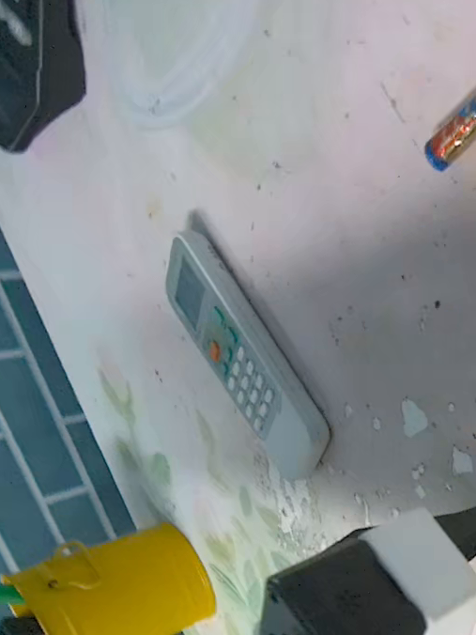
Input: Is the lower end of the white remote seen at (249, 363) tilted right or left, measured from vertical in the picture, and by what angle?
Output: 31° right
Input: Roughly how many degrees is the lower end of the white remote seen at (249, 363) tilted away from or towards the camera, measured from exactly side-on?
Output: 25° towards
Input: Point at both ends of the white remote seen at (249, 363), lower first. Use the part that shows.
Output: (315, 471) and (171, 236)
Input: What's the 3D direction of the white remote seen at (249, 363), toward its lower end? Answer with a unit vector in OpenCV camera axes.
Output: [0.42, 0.79, -0.45]
